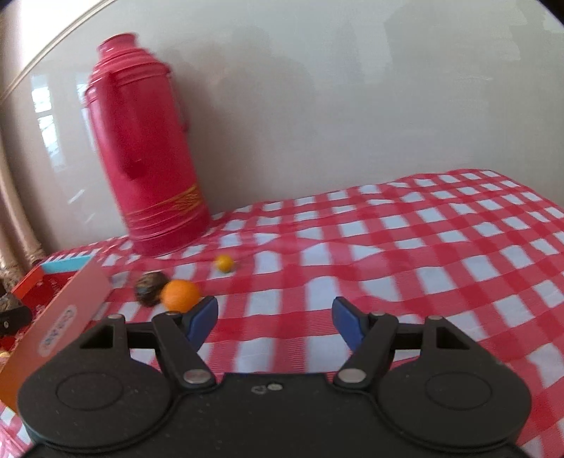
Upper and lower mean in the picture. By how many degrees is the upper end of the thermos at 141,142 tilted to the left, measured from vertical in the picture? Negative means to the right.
14

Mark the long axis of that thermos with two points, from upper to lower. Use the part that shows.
122,33 and 174,250

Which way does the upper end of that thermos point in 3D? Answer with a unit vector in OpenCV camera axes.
(-0.13, -0.88, -0.46)

